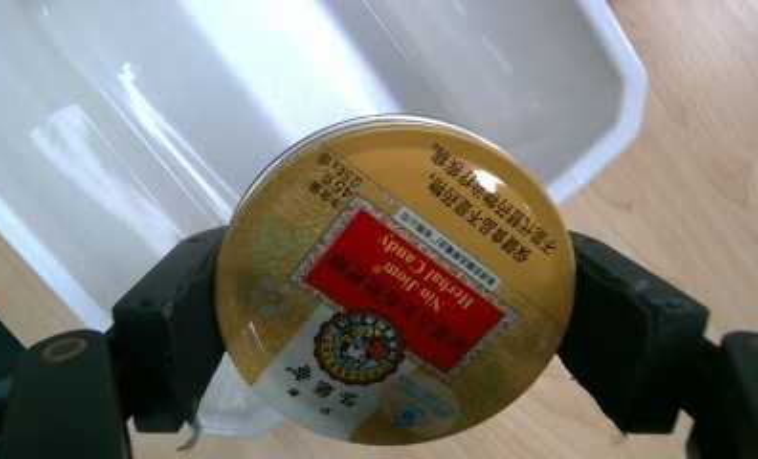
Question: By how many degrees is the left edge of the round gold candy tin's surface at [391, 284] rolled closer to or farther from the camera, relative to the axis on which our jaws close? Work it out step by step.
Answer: Normal (right, down, forward): x=0.06, y=0.24, z=-0.97
Line between the fingertips: x=1.00, y=0.01, z=0.07
Result: 0°

